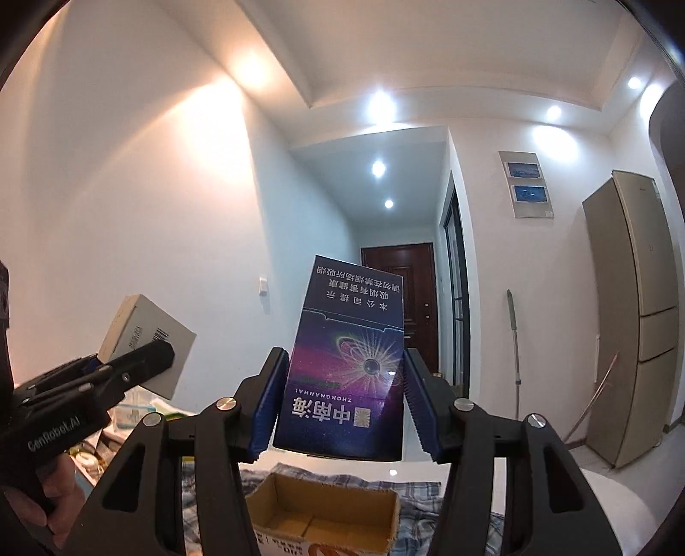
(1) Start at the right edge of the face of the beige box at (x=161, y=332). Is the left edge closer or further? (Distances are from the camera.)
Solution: Closer
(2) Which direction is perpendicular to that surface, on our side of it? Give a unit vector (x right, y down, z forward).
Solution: [0.89, -0.14, -0.43]
